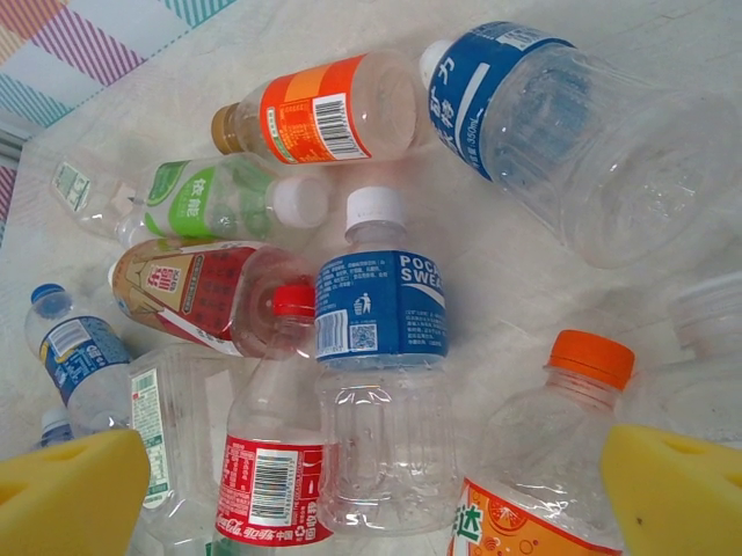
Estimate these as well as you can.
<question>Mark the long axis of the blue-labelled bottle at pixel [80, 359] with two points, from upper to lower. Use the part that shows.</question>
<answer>[38, 286] and [121, 429]</answer>
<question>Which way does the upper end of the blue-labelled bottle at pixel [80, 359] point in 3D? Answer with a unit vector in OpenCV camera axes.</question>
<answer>(-0.69, -0.44, 0.58)</answer>
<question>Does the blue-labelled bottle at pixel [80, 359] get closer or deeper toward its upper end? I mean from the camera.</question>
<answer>deeper</answer>
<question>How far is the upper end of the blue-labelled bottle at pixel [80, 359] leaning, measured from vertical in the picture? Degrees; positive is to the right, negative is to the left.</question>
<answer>-30</answer>
